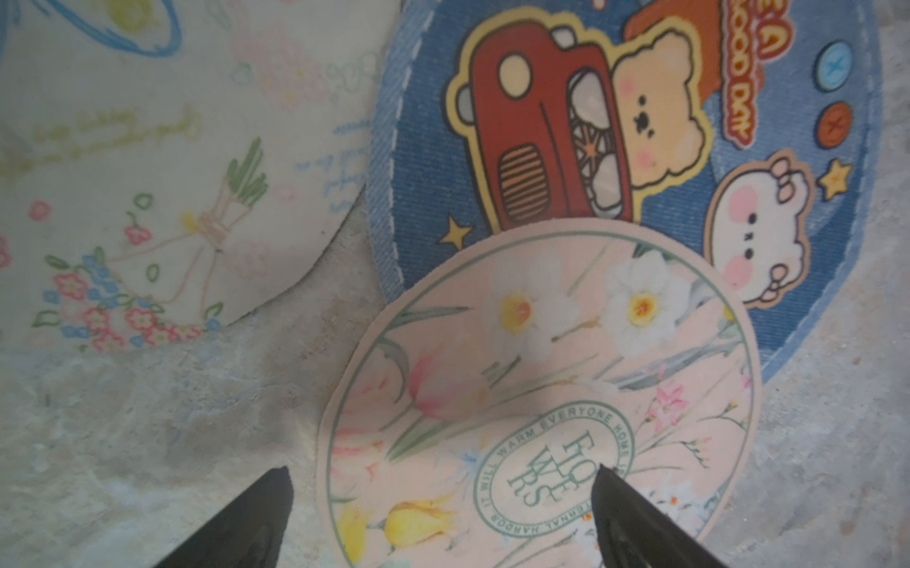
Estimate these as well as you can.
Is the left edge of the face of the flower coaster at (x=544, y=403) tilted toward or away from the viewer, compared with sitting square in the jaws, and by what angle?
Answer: Toward by 8 deg
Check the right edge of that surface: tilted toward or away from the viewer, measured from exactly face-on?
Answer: Away
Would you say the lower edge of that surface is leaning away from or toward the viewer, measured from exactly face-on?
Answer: Away
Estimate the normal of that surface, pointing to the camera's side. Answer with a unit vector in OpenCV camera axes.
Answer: [0.17, 0.22, -0.96]
